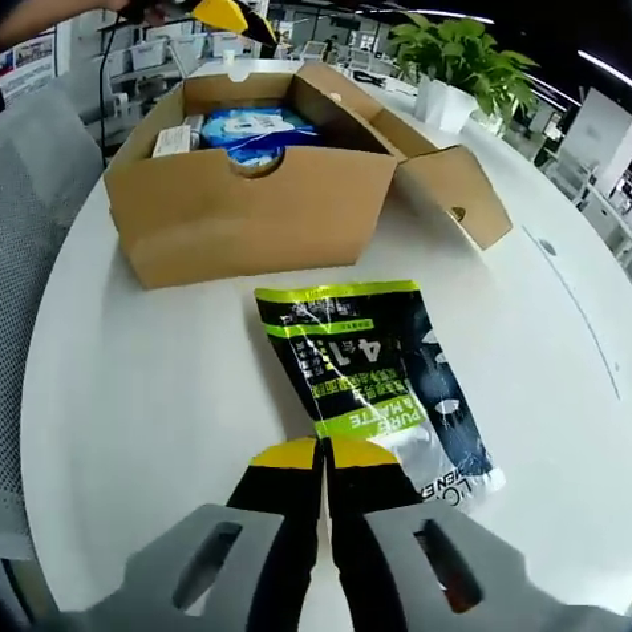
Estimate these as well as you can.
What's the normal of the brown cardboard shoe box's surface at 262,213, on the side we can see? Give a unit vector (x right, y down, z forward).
x=0.25, y=0.84, z=-0.49

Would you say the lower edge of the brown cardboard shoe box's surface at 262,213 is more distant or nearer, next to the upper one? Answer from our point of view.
More distant.

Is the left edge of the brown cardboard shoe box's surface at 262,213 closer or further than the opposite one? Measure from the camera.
Closer.

